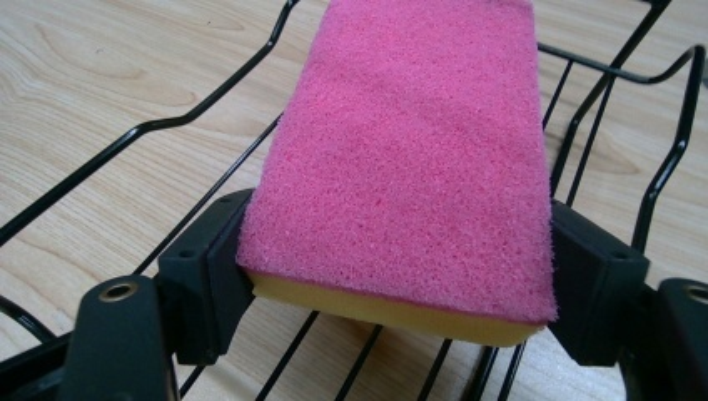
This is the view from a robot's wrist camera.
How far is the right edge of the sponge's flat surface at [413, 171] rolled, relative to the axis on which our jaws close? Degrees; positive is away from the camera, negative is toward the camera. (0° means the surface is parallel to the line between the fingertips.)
-2
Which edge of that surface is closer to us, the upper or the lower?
lower
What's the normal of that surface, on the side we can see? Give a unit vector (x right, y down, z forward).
x=-0.03, y=-0.45, z=-0.89
